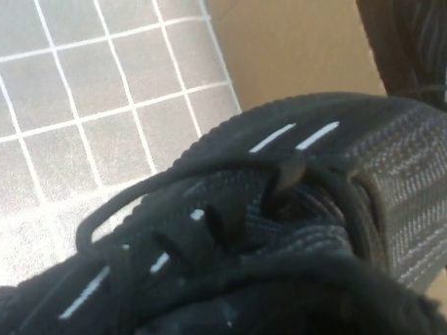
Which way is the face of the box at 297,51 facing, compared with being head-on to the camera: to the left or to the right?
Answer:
Left.
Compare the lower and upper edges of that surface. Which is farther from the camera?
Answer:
Lower.
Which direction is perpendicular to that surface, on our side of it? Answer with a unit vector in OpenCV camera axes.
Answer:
(-0.83, 0.24, -0.50)
